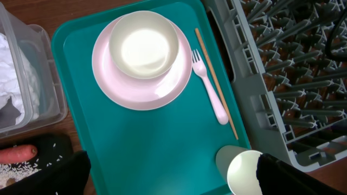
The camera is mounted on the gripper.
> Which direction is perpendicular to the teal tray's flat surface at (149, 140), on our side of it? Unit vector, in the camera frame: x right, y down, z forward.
(0.07, -0.01, -1.00)
